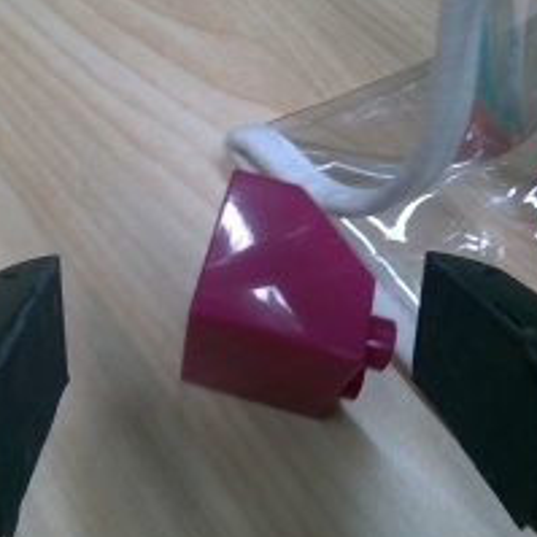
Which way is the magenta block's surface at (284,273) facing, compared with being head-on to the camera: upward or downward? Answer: up
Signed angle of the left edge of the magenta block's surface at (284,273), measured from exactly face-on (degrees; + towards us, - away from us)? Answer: 14
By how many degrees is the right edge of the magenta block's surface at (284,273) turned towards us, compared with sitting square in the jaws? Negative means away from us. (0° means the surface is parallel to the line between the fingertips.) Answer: -4
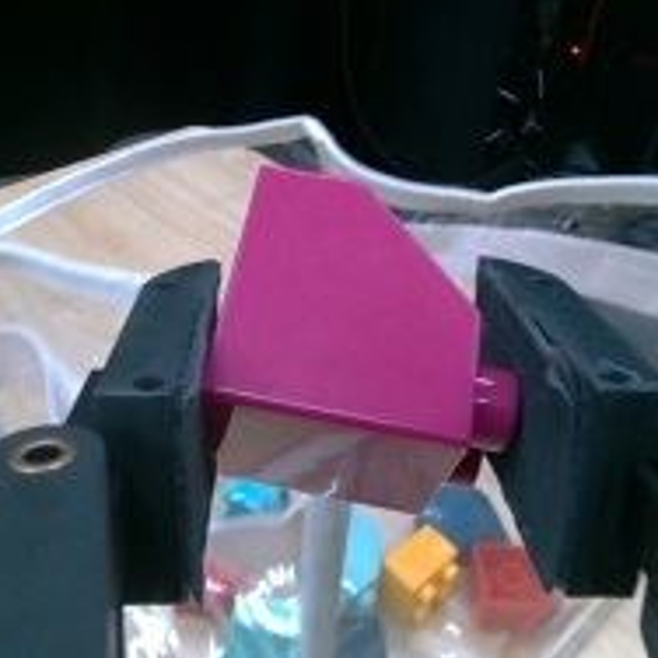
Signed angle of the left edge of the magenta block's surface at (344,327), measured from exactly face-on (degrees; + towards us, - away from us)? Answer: 12
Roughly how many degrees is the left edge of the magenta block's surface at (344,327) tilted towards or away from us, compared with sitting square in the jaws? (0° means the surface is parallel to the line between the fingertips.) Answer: towards by 6°
